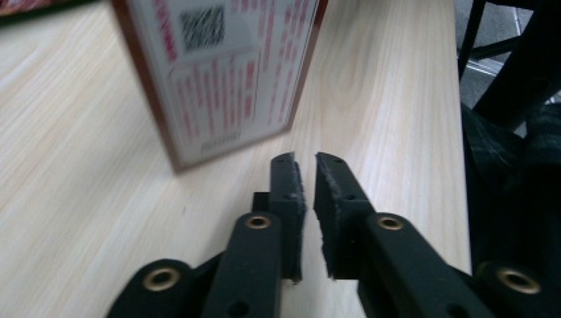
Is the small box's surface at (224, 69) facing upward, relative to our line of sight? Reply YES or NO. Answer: NO
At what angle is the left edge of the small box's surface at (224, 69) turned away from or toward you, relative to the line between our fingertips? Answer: 28° toward
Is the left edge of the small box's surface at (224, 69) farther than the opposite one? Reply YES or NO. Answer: NO
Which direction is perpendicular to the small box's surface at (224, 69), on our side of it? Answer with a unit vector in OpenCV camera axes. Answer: x=0.47, y=0.79, z=-0.39
